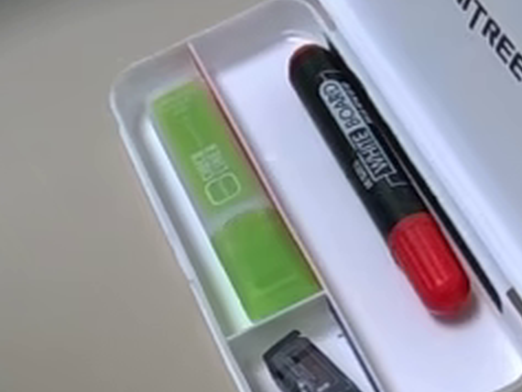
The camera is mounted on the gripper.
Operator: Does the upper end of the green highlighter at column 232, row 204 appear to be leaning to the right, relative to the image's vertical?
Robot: Nope.
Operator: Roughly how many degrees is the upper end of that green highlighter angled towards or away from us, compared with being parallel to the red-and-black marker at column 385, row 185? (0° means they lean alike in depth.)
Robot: Away by 1°.
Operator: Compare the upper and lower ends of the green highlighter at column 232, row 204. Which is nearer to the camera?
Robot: Lower.
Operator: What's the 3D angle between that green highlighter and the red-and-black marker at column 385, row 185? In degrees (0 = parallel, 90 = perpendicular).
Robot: 2°.
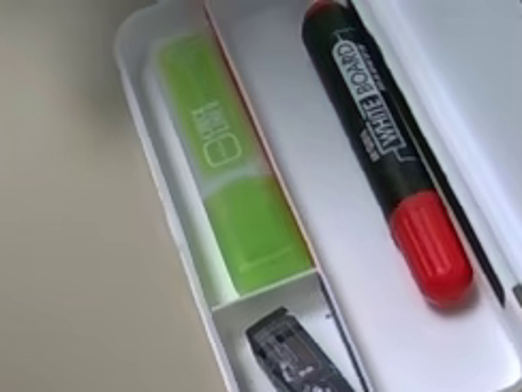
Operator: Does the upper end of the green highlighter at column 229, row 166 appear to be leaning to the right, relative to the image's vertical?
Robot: Nope.
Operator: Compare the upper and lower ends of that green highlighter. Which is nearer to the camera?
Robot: Lower.
